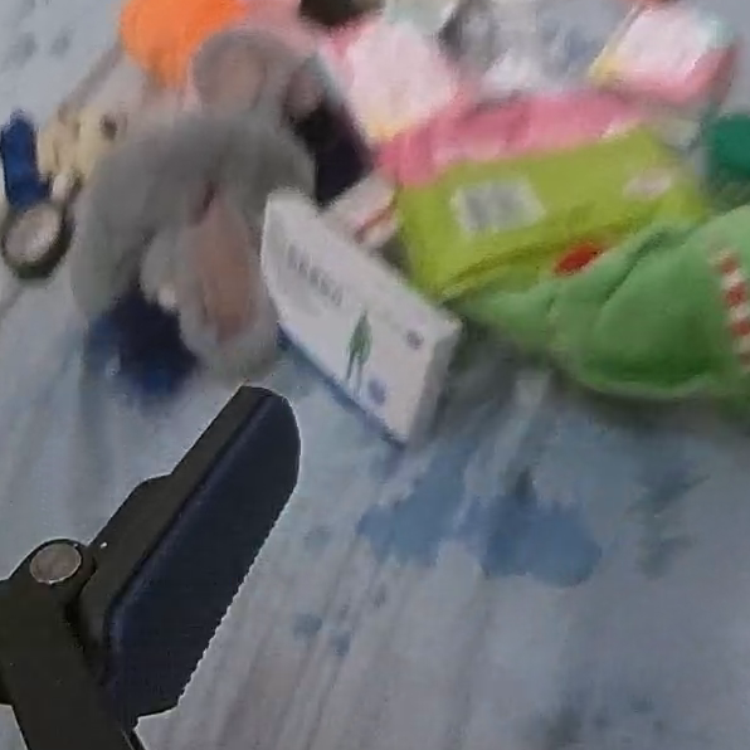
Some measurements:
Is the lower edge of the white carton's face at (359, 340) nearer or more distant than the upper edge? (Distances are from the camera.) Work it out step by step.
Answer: Normal (right, down, forward): x=-0.69, y=0.29, z=-0.66
Result: More distant.
